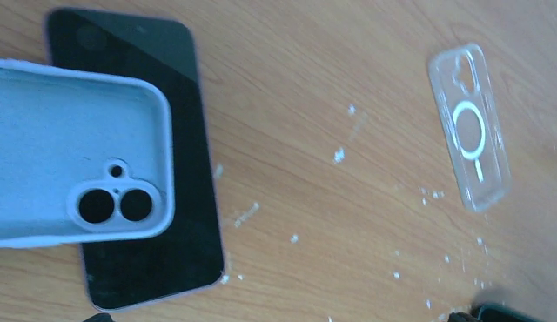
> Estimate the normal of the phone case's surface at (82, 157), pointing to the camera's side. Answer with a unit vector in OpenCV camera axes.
[0.48, -0.13, -0.87]
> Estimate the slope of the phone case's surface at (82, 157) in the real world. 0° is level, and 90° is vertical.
2 deg.
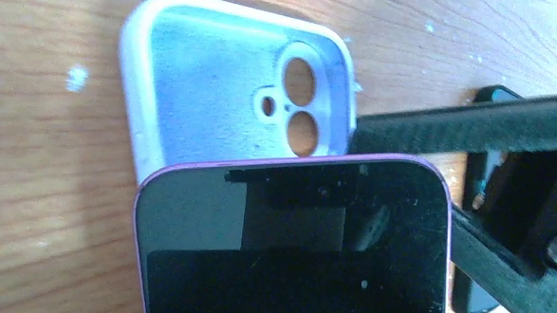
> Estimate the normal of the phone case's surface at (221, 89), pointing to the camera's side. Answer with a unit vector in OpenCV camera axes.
[0.67, 0.00, -0.75]
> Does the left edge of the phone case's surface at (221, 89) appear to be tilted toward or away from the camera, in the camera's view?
Toward.
